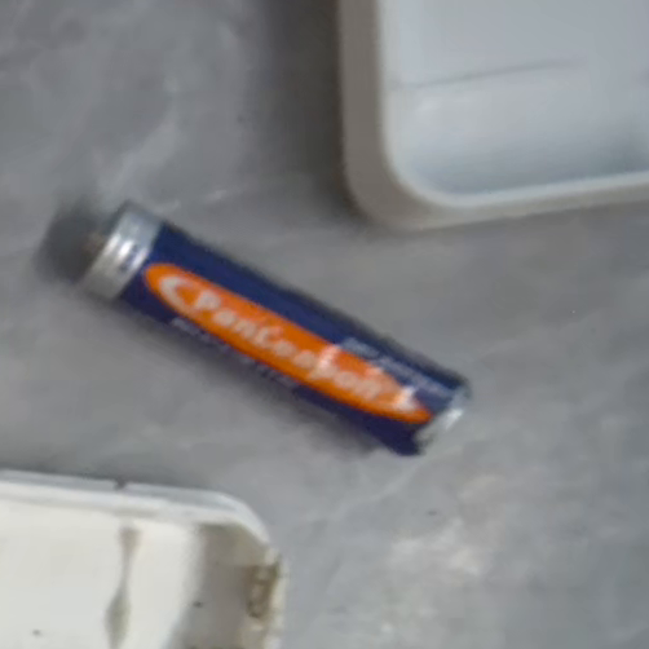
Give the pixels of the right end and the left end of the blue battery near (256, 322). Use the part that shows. (450, 424) and (86, 233)
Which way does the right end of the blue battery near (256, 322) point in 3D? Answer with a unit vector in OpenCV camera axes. x=0.81, y=0.52, z=0.28
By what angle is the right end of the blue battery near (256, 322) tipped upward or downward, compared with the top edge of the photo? 28 degrees down
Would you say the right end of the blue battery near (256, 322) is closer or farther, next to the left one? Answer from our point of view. Farther
